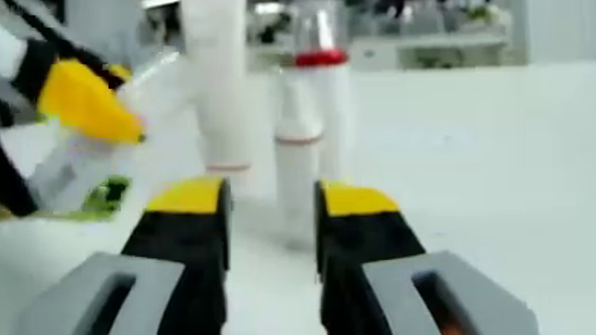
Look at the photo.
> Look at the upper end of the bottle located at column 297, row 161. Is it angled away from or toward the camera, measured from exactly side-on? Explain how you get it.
Ends: upper column 295, row 72; lower column 298, row 248
Axis, lower to upper (right, down, forward): [-0.02, -0.95, -0.30]
Result: toward the camera
